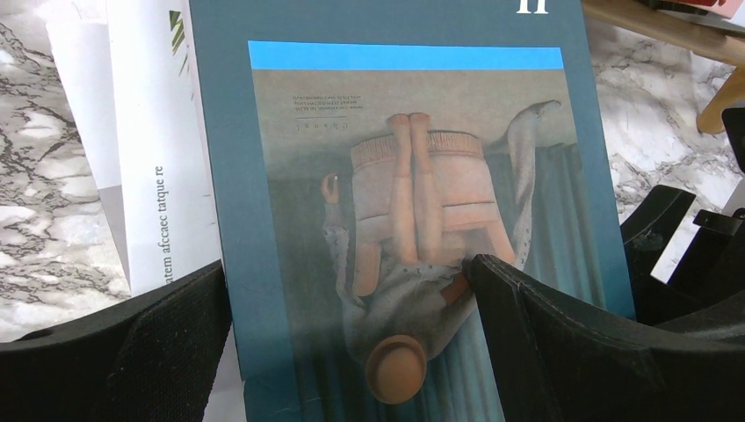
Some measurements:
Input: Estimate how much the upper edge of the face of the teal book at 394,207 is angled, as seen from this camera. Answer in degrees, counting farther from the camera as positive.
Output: 8
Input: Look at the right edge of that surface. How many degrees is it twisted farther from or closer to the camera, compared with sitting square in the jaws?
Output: farther by 18 degrees
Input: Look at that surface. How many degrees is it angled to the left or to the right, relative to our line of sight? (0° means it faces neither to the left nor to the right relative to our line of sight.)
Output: right by 21 degrees
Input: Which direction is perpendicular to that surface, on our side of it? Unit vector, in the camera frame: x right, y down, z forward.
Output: (0.31, -0.12, -0.94)
